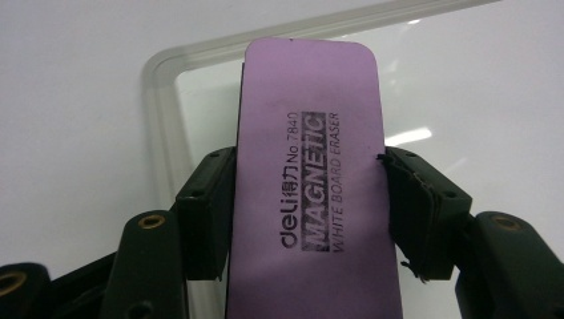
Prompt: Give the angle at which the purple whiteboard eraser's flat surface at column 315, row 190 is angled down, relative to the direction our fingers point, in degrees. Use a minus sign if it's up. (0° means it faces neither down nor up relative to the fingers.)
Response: -37

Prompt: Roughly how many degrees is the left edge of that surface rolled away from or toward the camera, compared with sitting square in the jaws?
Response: 3 degrees toward the camera

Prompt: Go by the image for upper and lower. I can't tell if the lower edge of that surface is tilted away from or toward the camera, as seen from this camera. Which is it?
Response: toward the camera

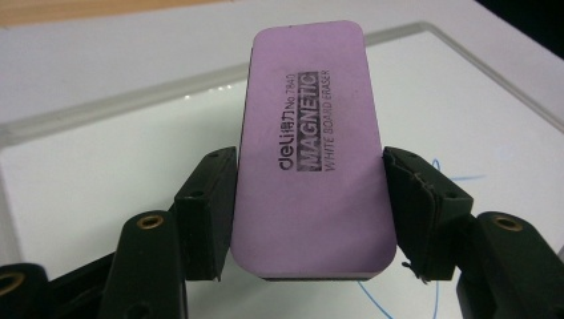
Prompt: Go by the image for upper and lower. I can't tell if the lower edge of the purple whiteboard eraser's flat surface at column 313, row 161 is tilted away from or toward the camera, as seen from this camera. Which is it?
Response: toward the camera

